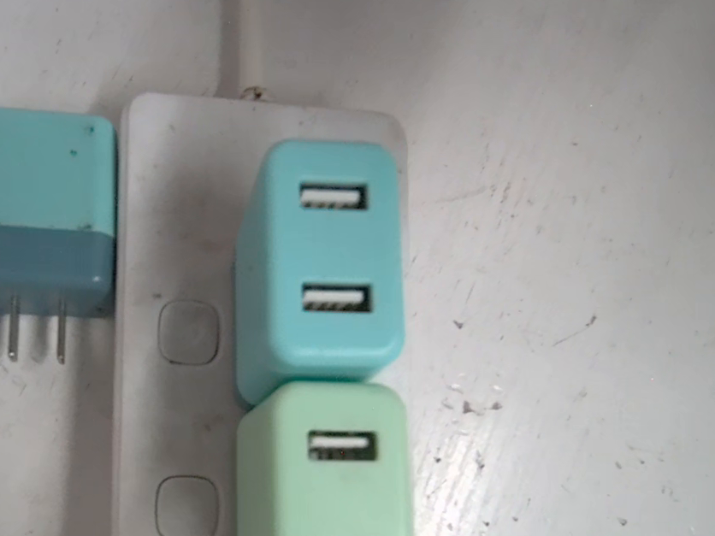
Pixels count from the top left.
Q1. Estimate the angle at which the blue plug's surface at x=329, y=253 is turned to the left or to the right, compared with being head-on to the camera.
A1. Right by 17°.

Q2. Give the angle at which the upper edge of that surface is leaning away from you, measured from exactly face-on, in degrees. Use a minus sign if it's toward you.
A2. 25

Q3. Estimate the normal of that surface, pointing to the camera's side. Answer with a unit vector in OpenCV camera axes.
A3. x=0.31, y=-0.39, z=-0.87

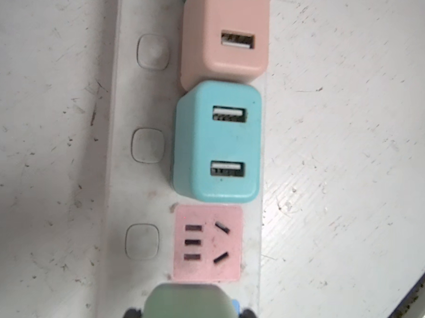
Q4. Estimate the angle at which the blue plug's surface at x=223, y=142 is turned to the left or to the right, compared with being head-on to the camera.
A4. Right by 17°.

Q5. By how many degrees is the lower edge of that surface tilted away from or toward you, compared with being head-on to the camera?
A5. Toward by 5°.

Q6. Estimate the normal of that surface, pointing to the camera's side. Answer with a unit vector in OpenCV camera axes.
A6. x=0.27, y=-0.03, z=-0.96

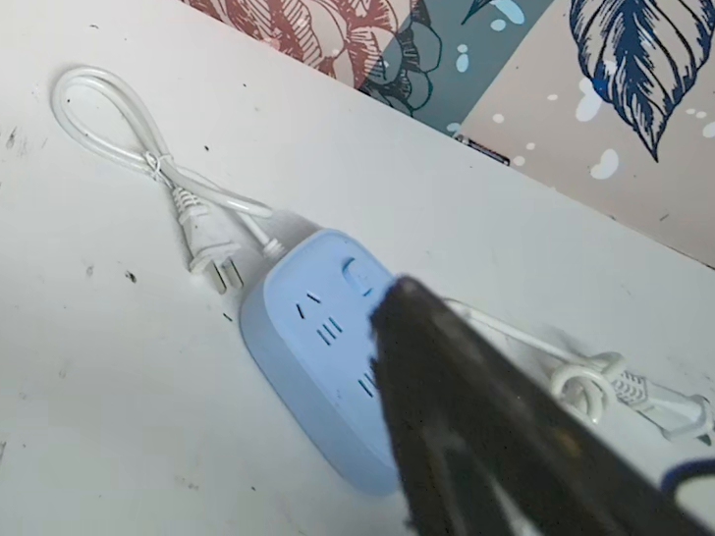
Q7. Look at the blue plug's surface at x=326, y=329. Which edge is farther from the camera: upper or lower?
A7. Upper.

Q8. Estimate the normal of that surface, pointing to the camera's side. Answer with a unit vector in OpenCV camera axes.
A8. x=0.55, y=-0.54, z=-0.64

